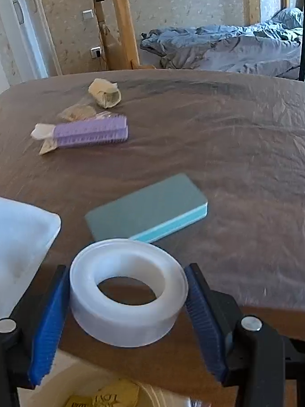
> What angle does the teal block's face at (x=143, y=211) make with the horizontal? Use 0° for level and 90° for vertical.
0°
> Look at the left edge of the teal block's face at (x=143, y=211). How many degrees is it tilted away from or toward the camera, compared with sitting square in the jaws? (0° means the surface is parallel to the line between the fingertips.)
10° away
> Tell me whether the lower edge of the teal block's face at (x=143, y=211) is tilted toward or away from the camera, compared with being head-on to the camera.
toward
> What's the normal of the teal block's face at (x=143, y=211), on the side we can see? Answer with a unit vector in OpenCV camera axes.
(-0.11, -0.66, -0.74)
